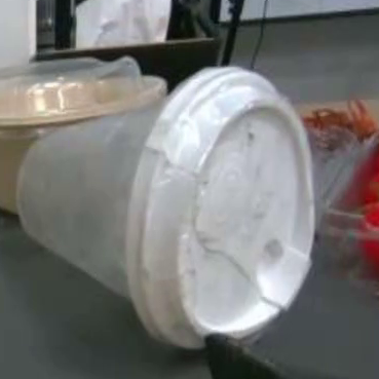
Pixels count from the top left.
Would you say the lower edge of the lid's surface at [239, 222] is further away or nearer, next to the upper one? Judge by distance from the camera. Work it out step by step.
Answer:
Normal (right, down, forward): x=0.70, y=0.10, z=-0.70
Result: Further away.
